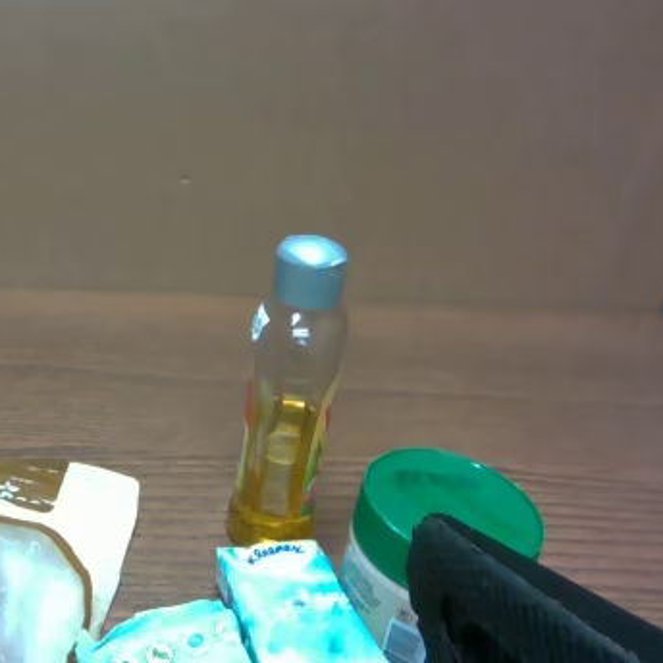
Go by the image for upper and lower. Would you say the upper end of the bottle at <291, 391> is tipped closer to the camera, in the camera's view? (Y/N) Y
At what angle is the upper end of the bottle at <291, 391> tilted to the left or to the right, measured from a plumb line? 0°
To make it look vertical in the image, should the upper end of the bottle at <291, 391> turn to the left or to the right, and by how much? turn it 9° to the left
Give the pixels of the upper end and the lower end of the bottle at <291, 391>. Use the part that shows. <314, 236> and <267, 551>
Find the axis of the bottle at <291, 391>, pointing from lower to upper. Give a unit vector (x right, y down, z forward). x=0.15, y=-0.95, z=-0.29
